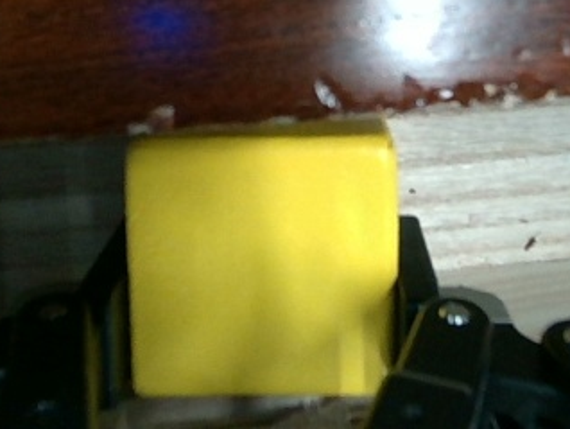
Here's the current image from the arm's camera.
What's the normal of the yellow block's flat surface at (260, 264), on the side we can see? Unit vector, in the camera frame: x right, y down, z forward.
[0.00, 0.31, -0.95]
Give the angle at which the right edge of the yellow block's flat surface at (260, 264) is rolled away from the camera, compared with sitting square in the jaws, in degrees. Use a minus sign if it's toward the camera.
2
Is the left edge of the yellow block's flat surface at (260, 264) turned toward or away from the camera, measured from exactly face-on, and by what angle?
Away from the camera by 2 deg
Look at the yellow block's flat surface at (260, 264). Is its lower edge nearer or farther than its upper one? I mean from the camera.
Farther
